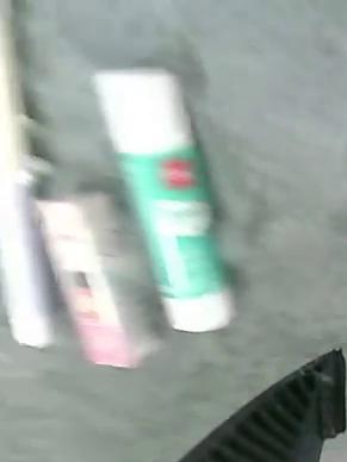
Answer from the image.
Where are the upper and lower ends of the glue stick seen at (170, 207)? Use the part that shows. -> (130, 66) and (206, 333)
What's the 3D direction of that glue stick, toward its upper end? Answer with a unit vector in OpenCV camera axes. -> (-0.24, -0.95, -0.21)
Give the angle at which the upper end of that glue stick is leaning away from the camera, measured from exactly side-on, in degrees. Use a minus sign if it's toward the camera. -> -11
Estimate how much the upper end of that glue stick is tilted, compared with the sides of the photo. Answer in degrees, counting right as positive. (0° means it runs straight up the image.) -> -16
